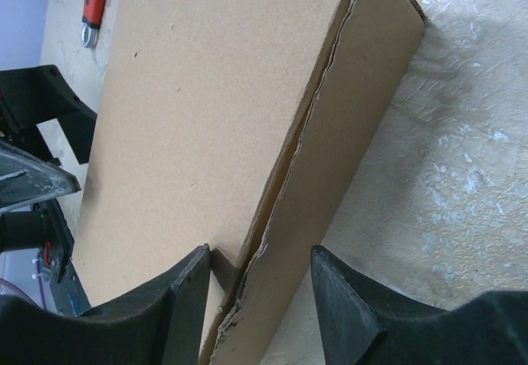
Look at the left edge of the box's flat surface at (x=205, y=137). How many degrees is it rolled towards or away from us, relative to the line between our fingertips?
44° away
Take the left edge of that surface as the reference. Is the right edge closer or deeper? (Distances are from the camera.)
closer
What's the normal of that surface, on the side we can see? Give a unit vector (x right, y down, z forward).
(-0.70, -0.01, -0.72)
